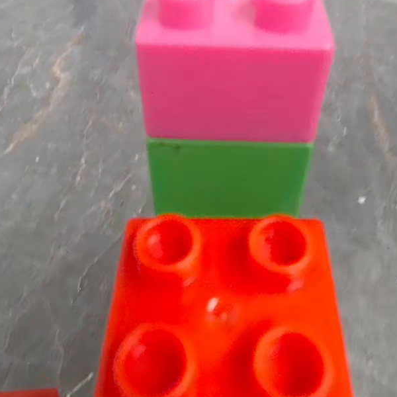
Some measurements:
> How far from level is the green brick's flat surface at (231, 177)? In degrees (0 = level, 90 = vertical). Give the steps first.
Normal (right, down, forward): x=-0.03, y=0.71, z=-0.71
Up: x=0.05, y=-0.72, z=-0.69
Result: 88 deg
